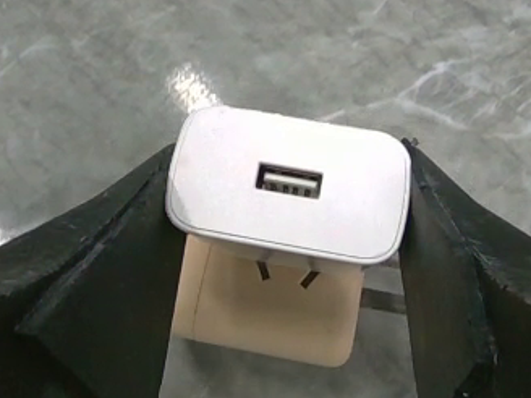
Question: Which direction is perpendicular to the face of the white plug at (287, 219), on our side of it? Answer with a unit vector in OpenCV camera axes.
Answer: [-0.05, -0.11, -0.99]

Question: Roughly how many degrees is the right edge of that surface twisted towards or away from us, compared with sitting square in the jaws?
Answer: away by 2 degrees

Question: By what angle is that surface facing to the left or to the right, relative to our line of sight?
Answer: left by 1 degree

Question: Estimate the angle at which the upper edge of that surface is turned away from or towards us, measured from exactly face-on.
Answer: away by 4 degrees

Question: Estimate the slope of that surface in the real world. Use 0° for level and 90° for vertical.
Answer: 6 degrees

